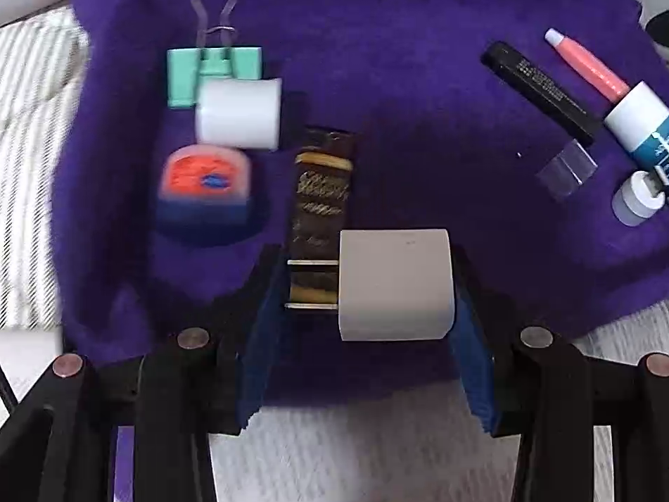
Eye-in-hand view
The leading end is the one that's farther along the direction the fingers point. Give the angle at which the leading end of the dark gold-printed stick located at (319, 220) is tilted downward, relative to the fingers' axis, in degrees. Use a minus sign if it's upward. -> -40
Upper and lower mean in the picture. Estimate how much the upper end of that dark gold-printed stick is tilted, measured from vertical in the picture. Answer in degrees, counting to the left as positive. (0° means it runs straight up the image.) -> -5
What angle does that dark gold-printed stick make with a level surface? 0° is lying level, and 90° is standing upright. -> 2 degrees.
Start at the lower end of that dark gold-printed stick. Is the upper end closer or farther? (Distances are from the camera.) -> Farther.
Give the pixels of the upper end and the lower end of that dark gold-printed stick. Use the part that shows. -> (327, 129) and (311, 310)
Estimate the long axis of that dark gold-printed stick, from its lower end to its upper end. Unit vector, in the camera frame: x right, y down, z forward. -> (0.06, -0.93, 0.35)
